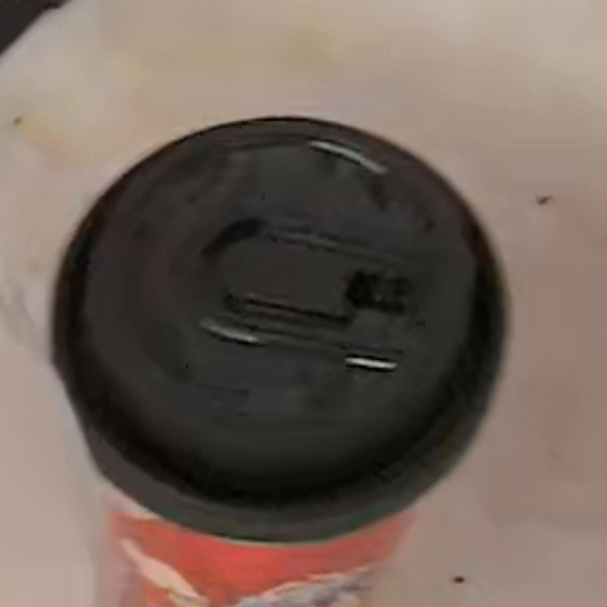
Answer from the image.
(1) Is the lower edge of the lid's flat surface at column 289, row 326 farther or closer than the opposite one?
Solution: closer
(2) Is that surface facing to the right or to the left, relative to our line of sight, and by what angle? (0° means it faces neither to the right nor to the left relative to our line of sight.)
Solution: right by 1°
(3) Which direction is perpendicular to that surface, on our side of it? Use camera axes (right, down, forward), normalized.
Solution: (0.02, -0.54, -0.84)
